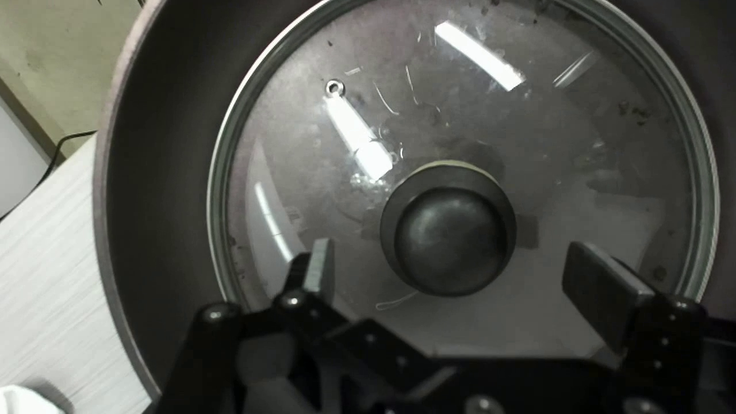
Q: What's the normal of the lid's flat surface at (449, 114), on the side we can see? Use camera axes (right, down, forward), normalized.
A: [-0.16, 0.13, -0.98]
